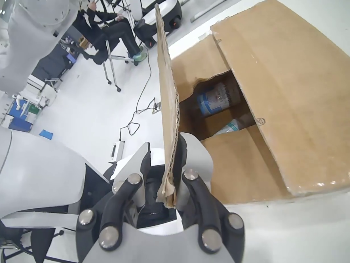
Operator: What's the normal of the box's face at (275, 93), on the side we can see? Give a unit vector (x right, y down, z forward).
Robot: (-0.44, -0.46, -0.77)
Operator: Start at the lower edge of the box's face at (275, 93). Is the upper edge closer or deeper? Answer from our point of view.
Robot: Deeper
